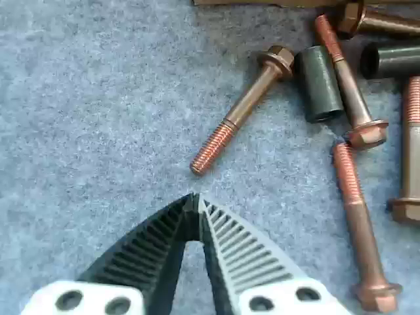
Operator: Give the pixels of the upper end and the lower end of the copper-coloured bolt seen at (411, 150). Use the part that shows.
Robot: (412, 77) and (409, 223)
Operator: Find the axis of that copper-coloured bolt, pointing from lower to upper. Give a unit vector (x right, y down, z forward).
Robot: [0.21, -0.94, 0.28]
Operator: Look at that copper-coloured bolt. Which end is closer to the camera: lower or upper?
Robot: Lower.
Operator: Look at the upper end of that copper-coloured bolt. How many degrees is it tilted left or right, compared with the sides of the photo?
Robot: Right by 1°.
